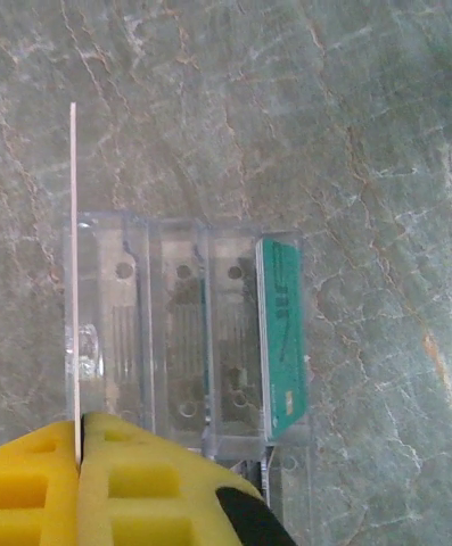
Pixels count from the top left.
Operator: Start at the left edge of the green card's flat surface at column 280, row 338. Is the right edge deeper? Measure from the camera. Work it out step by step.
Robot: Normal (right, down, forward): (0.92, -0.07, -0.38)
Result: Yes.
